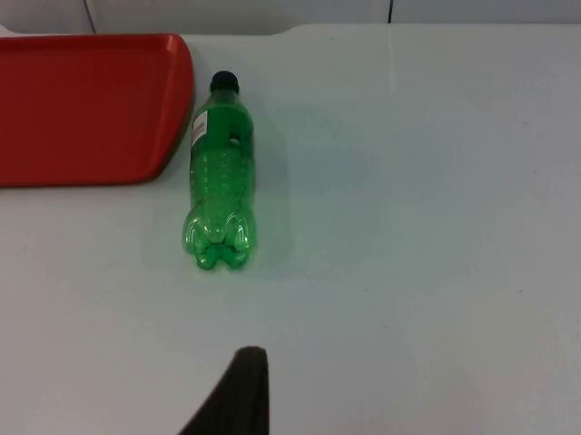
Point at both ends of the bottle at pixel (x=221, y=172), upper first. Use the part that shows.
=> (x=224, y=71) and (x=218, y=270)
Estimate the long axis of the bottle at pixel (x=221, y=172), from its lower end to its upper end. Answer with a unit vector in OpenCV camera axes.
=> (-0.04, -0.83, 0.56)
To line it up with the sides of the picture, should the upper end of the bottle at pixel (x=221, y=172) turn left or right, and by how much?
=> turn it left by 2 degrees
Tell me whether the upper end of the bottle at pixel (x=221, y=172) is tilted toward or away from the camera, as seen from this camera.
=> away
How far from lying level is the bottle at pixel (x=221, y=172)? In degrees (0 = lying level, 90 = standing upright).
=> 7 degrees
